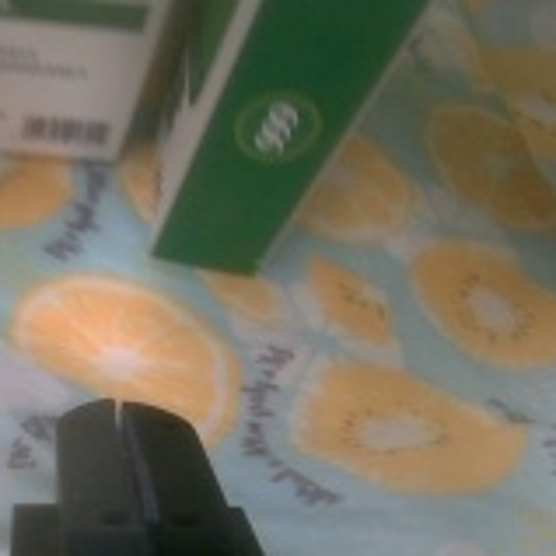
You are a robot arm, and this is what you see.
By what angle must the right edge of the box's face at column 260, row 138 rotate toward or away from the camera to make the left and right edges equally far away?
Turn it toward the camera by 3°.
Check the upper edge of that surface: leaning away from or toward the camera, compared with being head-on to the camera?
Toward.
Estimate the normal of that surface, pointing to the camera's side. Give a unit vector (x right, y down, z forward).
(0.05, 0.76, -0.65)
